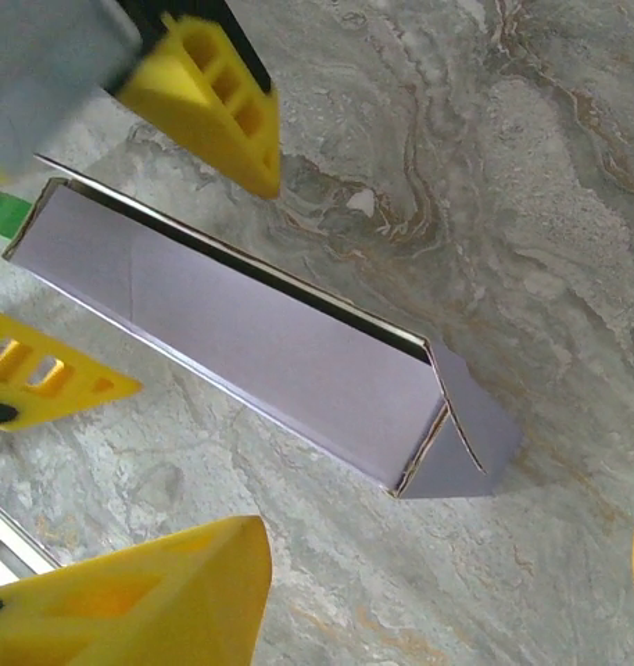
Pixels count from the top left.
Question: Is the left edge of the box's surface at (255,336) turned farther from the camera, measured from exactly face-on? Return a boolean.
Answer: true

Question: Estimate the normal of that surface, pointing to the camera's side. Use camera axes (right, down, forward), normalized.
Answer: [-0.45, -0.26, -0.85]

